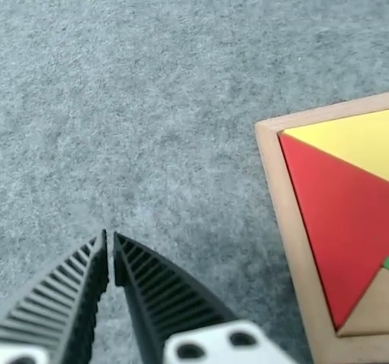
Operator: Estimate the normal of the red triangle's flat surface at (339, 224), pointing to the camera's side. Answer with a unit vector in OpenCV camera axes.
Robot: x=-0.26, y=-0.42, z=-0.87
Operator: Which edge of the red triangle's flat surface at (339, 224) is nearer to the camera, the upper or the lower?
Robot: Lower
